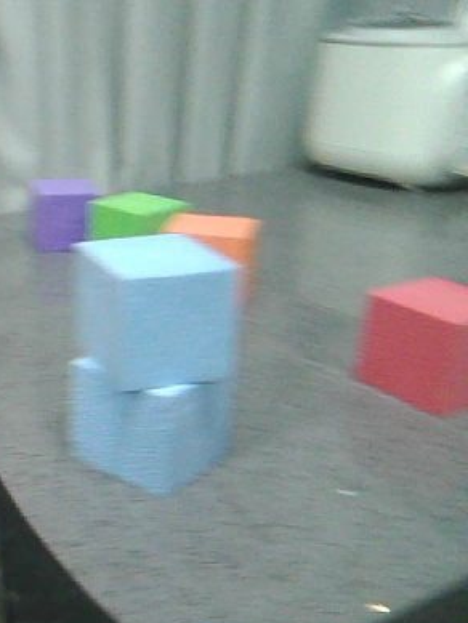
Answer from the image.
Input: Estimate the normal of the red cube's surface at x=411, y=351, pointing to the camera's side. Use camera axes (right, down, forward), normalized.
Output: [-0.74, 0.19, -0.65]
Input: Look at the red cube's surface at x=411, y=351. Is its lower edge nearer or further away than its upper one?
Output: Further away
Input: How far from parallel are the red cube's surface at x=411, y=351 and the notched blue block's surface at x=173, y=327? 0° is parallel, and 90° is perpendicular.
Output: 77 deg
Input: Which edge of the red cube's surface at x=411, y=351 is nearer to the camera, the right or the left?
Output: Right
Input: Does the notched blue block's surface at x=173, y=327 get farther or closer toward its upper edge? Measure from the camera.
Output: Closer
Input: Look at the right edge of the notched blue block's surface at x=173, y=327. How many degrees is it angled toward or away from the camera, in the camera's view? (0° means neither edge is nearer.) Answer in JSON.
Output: {"direction": "away", "degrees": 28}
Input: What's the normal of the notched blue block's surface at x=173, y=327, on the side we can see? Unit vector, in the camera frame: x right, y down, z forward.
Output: [0.50, 0.36, -0.79]
